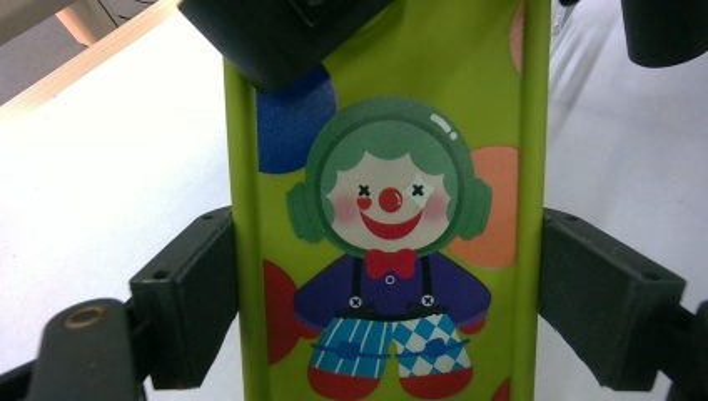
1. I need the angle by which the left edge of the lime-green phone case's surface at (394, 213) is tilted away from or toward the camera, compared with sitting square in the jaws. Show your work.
Normal (right, down, forward): x=0.01, y=0.13, z=-0.99
Line between the fingertips: x=1.00, y=0.00, z=0.00
Result: 1 degree toward
